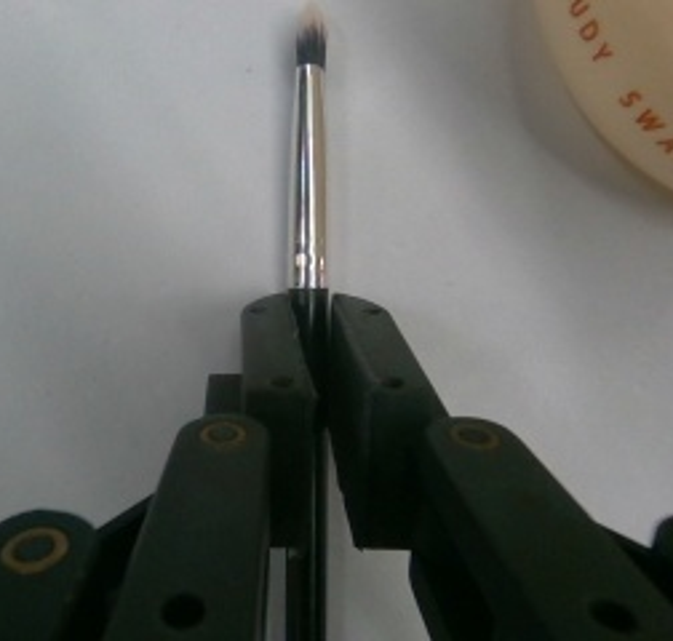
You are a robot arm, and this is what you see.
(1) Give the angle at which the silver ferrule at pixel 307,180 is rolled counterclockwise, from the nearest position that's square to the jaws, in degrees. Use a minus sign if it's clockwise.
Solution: 0
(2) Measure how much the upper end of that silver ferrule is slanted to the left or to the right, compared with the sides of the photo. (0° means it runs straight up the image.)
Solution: 0°
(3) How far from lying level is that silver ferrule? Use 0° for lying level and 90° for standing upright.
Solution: 2°
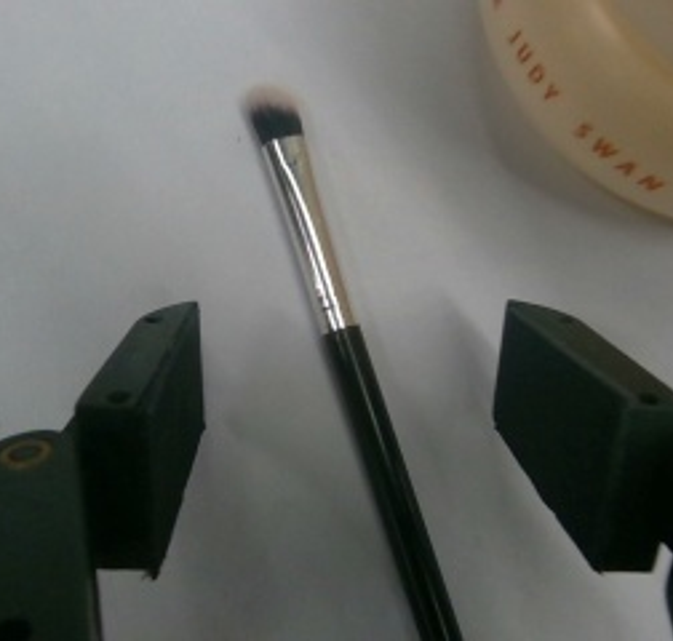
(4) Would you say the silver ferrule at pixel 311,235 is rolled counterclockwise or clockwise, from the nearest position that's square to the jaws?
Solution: CCW
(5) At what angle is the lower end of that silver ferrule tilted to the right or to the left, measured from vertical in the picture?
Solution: 16° right
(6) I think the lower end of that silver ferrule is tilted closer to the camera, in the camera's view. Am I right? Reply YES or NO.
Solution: YES
